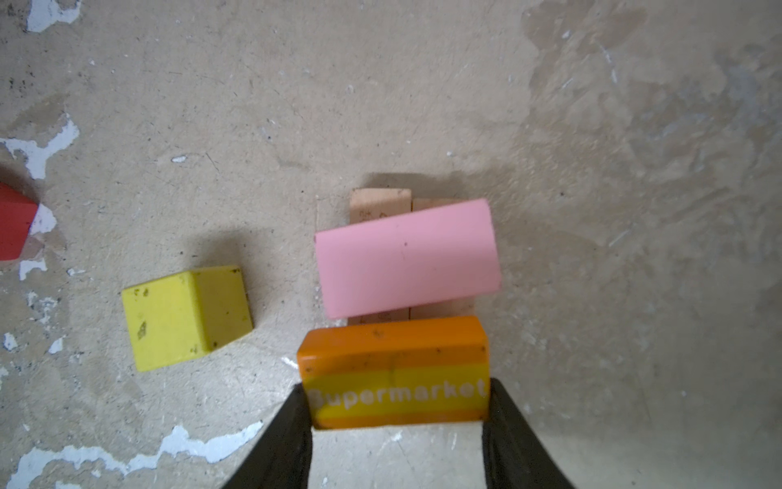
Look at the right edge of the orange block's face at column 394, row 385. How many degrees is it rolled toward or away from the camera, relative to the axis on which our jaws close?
4 degrees toward
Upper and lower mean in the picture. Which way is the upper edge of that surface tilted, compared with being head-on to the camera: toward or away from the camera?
toward
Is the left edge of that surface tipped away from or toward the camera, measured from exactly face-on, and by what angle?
3 degrees away
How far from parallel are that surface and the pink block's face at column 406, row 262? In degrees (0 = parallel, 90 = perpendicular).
7 degrees
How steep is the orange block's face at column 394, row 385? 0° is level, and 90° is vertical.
9 degrees
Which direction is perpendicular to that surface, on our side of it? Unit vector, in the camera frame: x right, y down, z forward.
x=-0.05, y=0.15, z=-0.99
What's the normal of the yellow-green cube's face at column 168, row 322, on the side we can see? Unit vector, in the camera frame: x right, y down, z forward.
x=-0.09, y=0.01, z=-1.00
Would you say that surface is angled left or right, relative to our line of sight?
left
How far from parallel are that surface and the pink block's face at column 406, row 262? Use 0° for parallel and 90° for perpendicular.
1 degree
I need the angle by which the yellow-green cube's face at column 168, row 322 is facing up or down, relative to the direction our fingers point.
27 degrees up
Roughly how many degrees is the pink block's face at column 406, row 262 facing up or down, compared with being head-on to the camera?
5 degrees down
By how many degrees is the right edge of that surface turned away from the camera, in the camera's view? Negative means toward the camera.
-2
